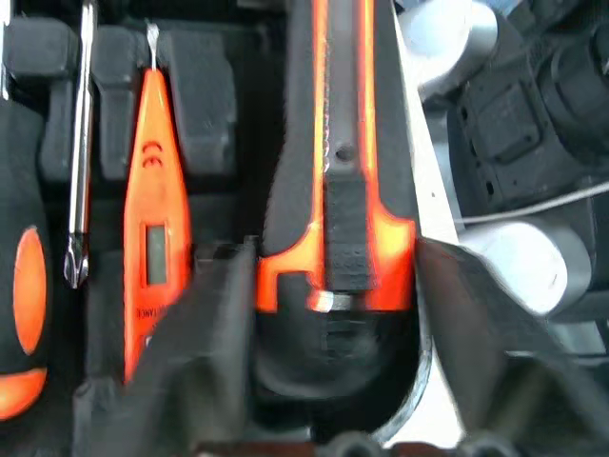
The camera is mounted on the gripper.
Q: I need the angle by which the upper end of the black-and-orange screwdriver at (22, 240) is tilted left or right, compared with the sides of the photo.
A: 2 degrees left
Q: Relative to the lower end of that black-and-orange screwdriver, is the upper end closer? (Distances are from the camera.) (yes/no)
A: no
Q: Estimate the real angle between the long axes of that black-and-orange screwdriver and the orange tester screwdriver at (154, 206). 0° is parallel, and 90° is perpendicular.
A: 7 degrees
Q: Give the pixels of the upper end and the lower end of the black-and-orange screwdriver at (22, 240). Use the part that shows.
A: (18, 68) and (27, 414)
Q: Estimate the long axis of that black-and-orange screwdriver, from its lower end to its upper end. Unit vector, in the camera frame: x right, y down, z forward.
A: x=-0.22, y=-0.94, z=0.25
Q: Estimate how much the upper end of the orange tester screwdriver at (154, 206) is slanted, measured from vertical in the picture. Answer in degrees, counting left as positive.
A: -1
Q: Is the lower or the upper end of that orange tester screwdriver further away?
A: upper
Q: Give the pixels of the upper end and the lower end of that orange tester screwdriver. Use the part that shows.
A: (159, 26) and (151, 379)
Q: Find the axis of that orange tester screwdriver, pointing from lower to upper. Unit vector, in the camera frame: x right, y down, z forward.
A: x=-0.10, y=-0.95, z=0.31
